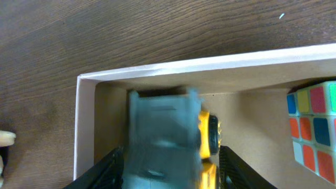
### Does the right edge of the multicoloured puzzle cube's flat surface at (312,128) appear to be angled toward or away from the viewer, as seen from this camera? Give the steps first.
Normal (right, down, forward): [-0.95, 0.07, 0.29]
Result: Toward.

